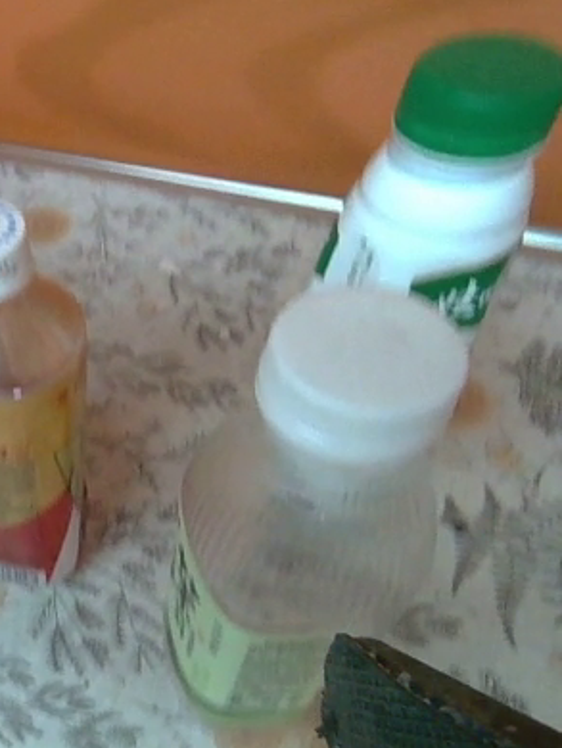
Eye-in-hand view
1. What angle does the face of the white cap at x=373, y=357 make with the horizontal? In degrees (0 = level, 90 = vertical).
1°
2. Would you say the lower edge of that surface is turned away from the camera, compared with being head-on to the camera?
no
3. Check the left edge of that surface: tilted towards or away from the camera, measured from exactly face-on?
towards the camera
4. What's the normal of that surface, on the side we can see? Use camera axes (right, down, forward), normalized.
[0.18, -0.66, -0.73]
